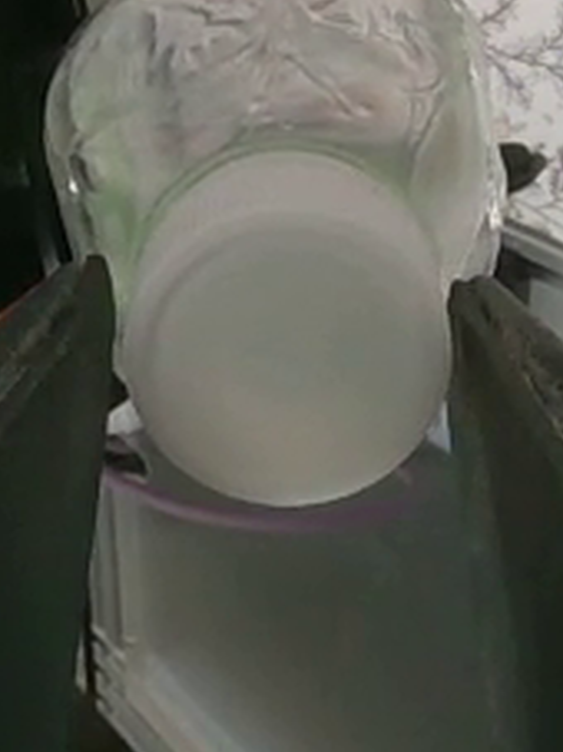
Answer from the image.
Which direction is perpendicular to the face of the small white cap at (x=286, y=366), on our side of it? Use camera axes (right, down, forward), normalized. x=-0.04, y=0.40, z=-0.92
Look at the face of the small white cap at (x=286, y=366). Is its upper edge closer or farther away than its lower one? closer
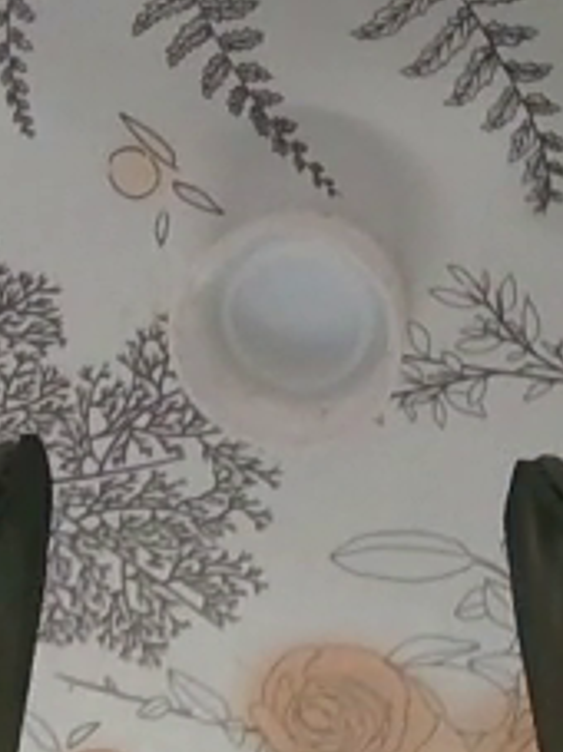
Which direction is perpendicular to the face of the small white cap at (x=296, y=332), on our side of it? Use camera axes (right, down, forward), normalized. x=-0.18, y=0.35, z=-0.92
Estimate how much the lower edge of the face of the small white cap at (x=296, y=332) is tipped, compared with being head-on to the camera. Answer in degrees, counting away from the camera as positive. 19
